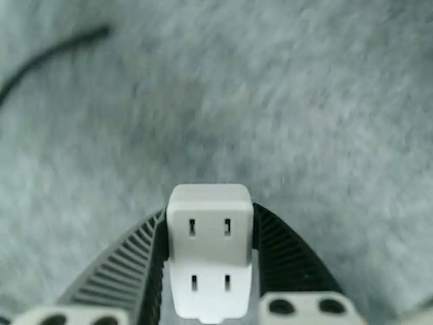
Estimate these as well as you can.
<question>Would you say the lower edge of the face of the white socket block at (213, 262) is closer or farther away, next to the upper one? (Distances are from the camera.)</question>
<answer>Farther away</answer>
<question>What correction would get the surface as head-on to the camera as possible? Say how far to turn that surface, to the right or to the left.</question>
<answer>Turn it right by 2°</answer>
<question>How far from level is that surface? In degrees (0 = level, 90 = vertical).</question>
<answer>3°</answer>
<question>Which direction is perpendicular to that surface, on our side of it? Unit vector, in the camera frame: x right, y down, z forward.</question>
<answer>(-0.02, 0.30, -0.95)</answer>
